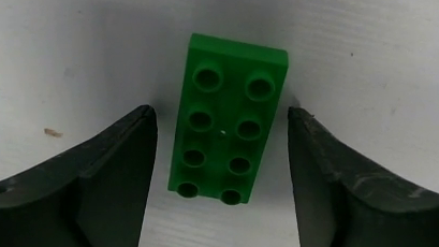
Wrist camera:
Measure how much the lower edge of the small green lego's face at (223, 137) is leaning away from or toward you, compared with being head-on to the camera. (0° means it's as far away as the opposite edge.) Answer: away by 39 degrees
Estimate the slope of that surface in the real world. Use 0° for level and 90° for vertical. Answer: 2 degrees
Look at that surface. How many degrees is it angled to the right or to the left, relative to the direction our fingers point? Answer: 0 degrees
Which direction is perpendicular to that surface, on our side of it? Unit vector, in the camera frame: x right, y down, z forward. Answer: [-0.05, 0.61, -0.79]
